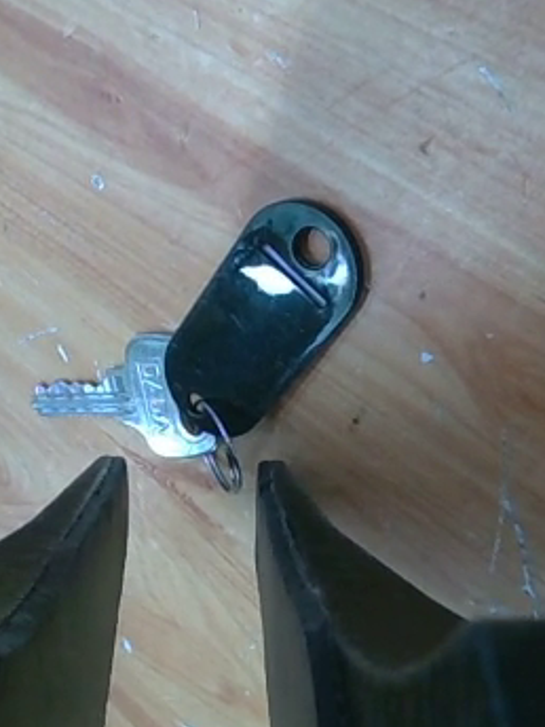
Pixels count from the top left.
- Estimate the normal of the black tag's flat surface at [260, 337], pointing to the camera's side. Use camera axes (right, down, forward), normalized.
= x=-0.48, y=0.37, z=-0.79
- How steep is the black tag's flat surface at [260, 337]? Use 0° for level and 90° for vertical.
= 4°
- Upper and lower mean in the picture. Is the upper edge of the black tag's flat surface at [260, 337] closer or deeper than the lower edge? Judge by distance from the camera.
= closer
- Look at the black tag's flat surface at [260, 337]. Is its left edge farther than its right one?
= yep
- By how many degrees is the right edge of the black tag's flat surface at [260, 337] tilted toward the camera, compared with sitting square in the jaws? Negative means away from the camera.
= 32
